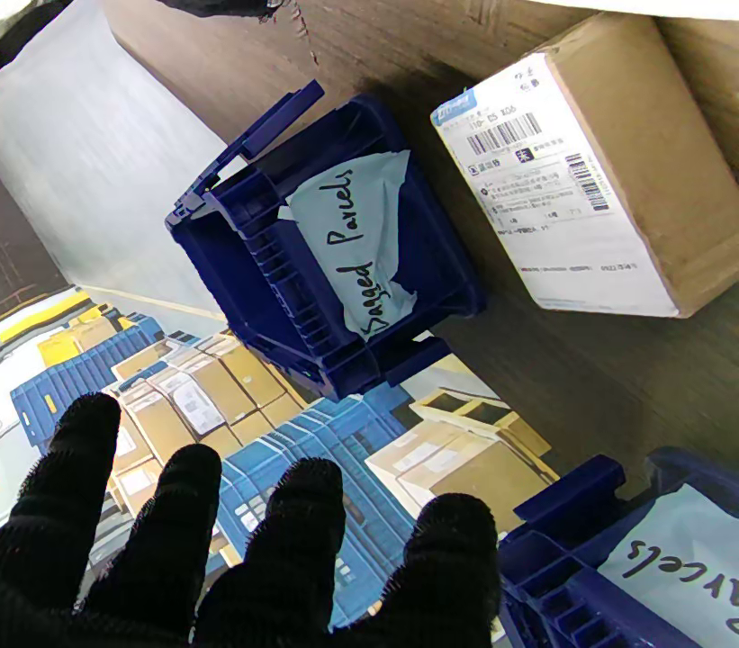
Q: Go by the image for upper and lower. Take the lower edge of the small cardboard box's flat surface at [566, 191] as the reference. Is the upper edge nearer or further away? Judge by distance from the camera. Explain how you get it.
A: Normal (right, down, forward): x=-0.75, y=0.54, z=-0.38
Result: nearer
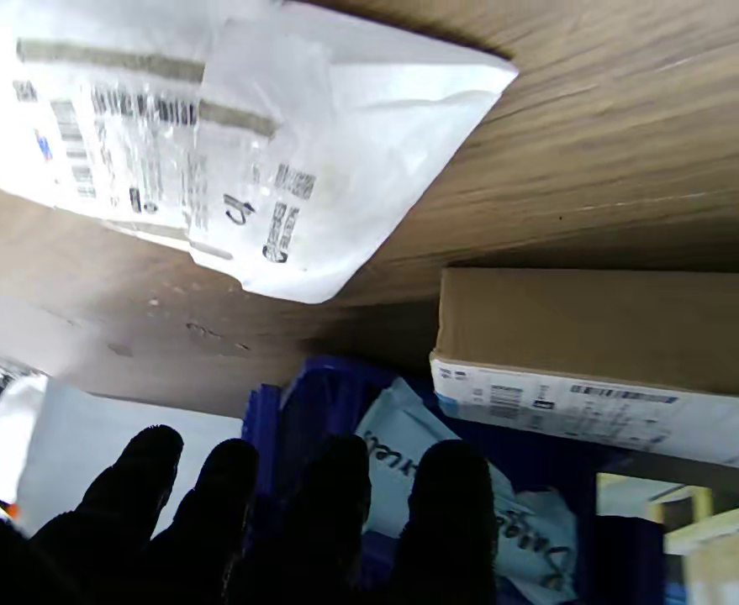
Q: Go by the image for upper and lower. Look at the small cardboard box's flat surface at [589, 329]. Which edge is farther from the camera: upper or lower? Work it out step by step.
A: Normal (right, down, forward): x=-0.14, y=-0.60, z=-0.78
Result: upper
